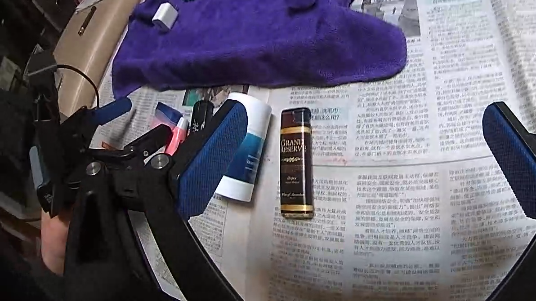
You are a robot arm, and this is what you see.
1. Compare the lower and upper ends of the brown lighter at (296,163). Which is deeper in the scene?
The upper end.
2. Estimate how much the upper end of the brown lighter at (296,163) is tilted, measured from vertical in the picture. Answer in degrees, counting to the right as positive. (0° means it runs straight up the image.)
0
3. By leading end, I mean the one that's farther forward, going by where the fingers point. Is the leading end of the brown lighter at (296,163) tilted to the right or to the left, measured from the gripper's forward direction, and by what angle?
6° to the left.
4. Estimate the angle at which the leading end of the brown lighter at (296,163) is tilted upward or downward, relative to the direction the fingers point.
36° upward.
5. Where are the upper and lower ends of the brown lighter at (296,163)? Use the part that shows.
(296,107) and (297,219)
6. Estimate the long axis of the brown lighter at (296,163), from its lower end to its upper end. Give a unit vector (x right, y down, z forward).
(0.07, -0.97, 0.23)
